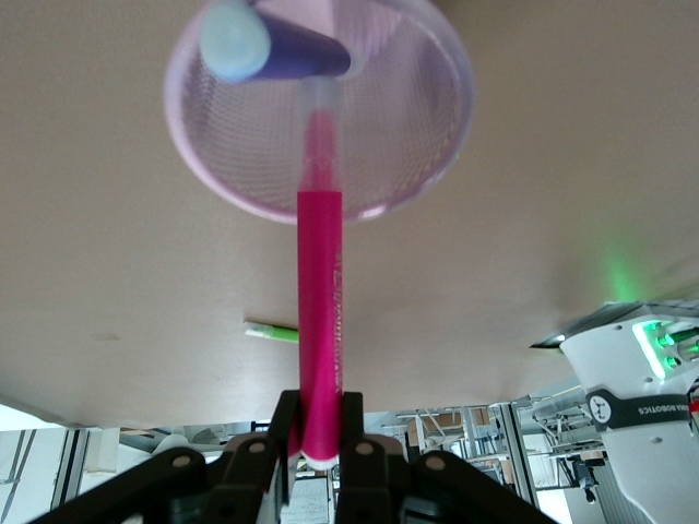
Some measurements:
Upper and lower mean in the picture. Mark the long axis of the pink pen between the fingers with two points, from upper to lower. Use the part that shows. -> <317, 78> and <321, 469>
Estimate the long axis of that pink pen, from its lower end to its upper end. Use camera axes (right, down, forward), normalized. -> (-0.01, -1.00, -0.04)
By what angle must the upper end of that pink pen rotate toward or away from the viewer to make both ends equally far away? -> turn it away from the viewer by 4°
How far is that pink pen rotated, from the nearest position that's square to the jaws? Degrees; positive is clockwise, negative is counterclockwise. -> 0
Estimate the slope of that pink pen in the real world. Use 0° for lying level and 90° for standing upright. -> 59°
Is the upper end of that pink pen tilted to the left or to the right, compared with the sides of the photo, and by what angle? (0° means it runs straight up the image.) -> left by 1°
